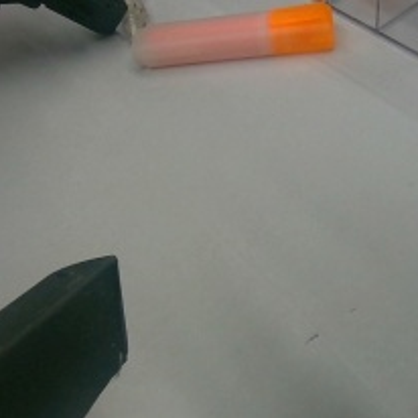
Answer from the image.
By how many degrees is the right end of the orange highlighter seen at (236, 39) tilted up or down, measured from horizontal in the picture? up by 2°
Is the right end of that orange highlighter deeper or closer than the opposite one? closer
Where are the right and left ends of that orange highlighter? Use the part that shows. (335, 35) and (133, 44)
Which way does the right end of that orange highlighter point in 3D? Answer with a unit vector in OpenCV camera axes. (0.96, -0.01, -0.28)
